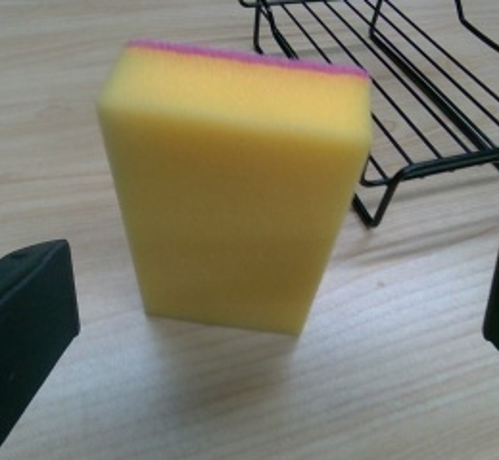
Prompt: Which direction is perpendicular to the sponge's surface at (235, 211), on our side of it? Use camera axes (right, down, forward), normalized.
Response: (-0.11, 0.76, -0.64)

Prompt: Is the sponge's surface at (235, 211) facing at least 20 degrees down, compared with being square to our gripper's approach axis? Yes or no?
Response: Yes.

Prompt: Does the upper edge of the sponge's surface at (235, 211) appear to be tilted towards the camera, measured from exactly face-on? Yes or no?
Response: Yes.

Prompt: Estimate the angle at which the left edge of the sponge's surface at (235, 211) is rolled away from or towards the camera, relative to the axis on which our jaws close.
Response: 7 degrees away from the camera.

